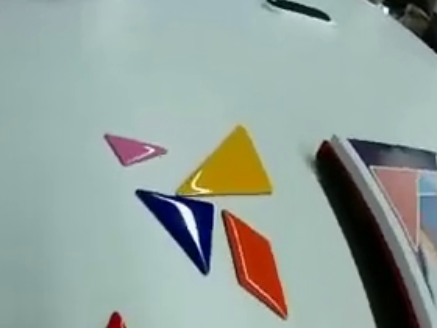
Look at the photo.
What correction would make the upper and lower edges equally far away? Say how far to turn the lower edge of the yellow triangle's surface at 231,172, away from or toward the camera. Turn it away from the camera by 44 deg.
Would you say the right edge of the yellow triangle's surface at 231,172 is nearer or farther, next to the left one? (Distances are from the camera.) Farther.
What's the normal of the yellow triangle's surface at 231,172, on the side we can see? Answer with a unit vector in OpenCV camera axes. [0.24, -0.69, -0.68]
